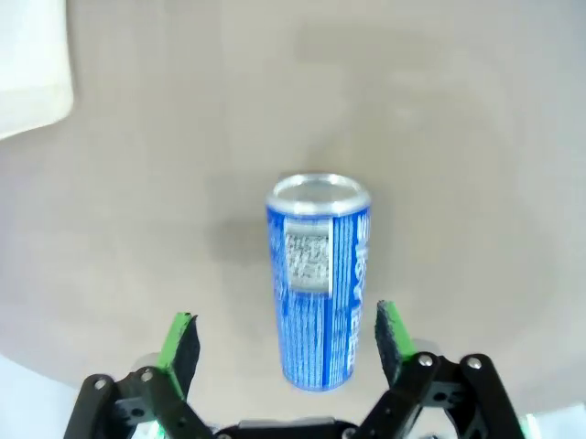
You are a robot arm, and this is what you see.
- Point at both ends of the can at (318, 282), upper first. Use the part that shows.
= (316, 173) and (318, 391)
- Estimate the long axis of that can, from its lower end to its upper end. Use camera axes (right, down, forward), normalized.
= x=-0.05, y=-0.92, z=-0.39
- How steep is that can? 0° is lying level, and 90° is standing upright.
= 0 degrees
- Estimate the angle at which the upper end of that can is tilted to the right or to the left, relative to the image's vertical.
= Left by 1 degree
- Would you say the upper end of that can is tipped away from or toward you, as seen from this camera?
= Toward
